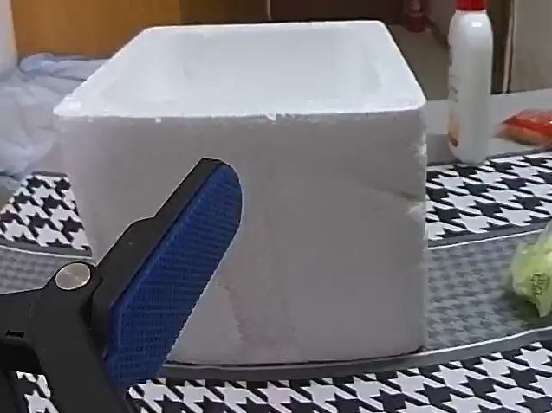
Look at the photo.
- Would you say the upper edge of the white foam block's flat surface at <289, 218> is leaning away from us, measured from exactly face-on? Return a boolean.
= false
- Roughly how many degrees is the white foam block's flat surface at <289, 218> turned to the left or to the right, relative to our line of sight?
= 6 degrees right
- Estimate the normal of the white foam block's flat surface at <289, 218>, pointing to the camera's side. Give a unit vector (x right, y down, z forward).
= x=0.06, y=0.52, z=-0.85
